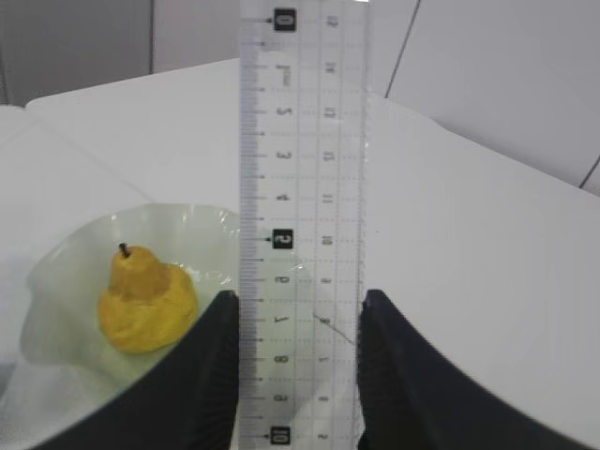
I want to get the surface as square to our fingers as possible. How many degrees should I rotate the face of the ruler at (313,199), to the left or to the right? turn it 1° to the left
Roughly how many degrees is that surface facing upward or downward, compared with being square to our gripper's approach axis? 24° upward
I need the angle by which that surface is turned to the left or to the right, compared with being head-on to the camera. 4° to the right
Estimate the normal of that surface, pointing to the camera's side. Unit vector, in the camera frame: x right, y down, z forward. x=0.04, y=0.05, z=-1.00
